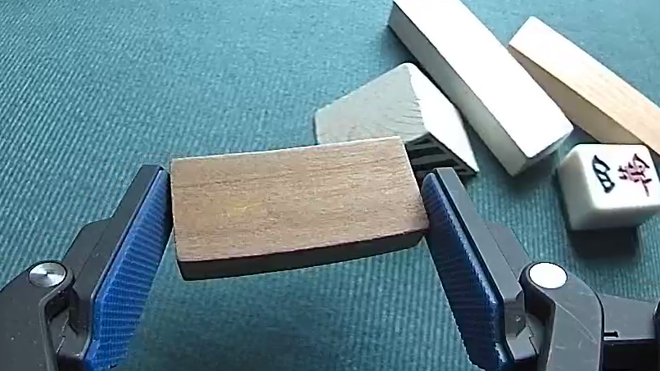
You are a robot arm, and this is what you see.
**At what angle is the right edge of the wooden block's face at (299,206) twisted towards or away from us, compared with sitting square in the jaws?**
0°.

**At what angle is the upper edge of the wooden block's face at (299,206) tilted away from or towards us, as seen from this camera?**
Away by 27°.

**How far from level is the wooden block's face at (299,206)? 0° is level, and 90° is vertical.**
5°.

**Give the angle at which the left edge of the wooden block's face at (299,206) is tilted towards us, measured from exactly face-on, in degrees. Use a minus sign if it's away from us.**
2

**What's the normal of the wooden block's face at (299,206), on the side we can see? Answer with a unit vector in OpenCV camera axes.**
(0.07, -0.49, -0.87)

